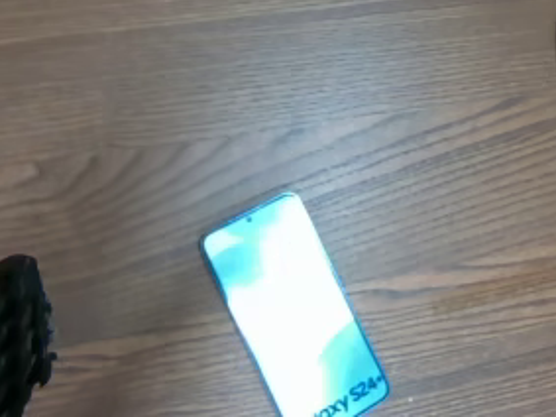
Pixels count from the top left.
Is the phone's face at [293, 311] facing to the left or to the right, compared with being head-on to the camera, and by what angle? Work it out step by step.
Normal (right, down, forward): x=0.08, y=-0.02, z=-1.00
Result: to the right by 6°
